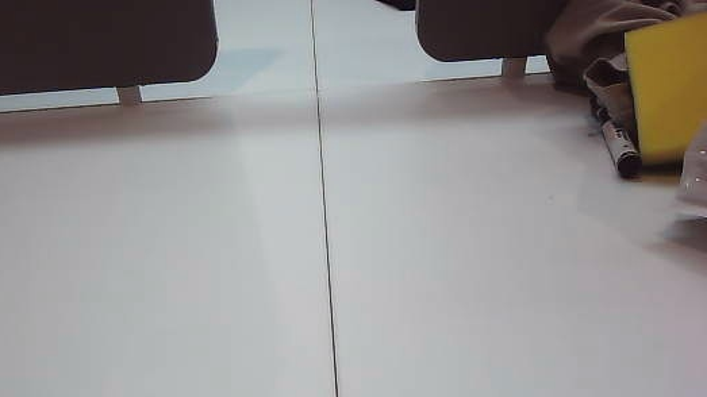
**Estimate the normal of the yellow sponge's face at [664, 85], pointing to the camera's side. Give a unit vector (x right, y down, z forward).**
x=-0.41, y=-0.38, z=-0.83

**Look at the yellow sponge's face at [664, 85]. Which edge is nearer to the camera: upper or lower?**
Lower.

